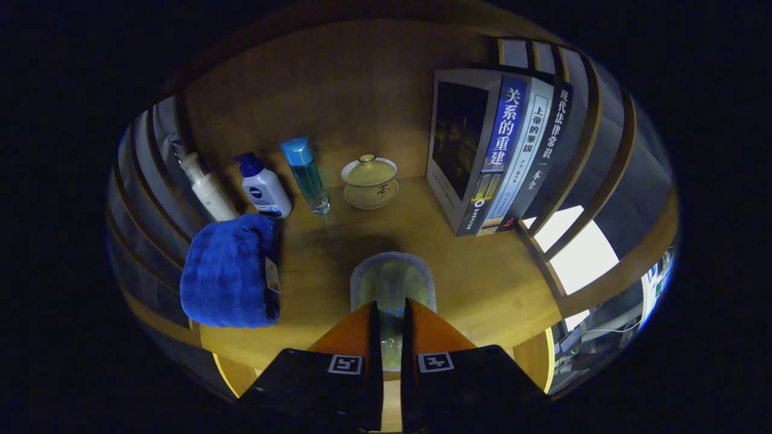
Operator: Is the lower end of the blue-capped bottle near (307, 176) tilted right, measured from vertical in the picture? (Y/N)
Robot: Y
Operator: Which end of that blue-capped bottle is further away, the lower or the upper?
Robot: The lower end
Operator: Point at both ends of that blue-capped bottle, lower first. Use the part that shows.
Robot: (323, 214) and (292, 139)
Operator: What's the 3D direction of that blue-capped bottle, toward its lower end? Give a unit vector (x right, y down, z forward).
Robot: x=0.02, y=0.61, z=0.79
